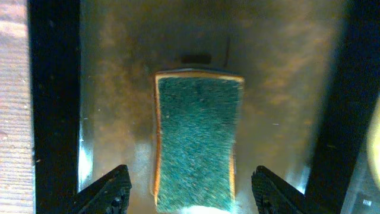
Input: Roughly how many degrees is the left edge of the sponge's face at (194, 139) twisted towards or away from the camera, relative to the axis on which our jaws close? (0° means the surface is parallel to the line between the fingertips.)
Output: towards the camera by 2°
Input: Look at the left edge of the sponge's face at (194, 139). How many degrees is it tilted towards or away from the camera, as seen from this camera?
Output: towards the camera by 2°
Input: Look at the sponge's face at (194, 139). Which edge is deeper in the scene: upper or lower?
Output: the lower edge
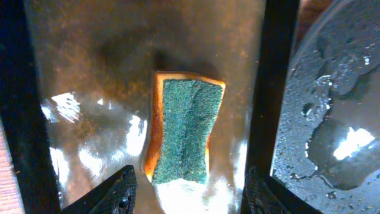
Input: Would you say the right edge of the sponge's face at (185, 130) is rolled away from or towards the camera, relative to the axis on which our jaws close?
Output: away from the camera
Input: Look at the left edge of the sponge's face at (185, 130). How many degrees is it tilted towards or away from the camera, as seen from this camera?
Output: towards the camera by 12°
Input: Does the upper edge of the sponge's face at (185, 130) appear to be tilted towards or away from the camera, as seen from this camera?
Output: towards the camera
